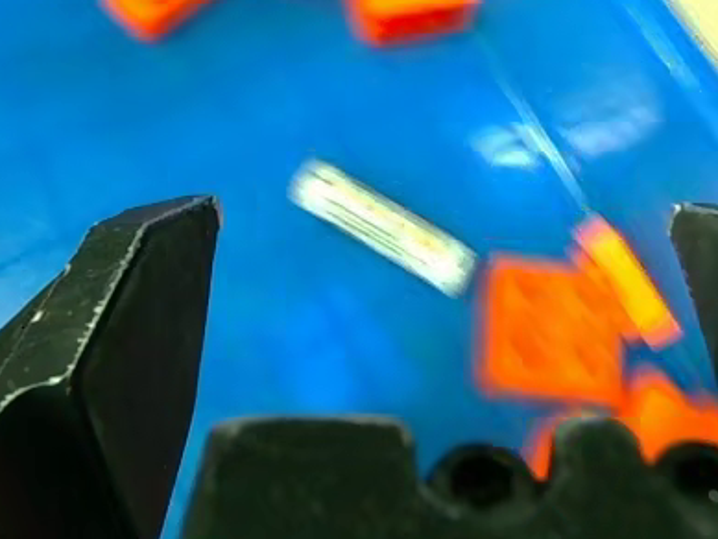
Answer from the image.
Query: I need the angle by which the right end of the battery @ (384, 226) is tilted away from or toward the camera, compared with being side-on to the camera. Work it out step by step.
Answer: Ends: right (471, 279); left (296, 173)
Axis, left to right (right, down, forward): (0.85, 0.52, -0.04)
Result: 3° toward the camera
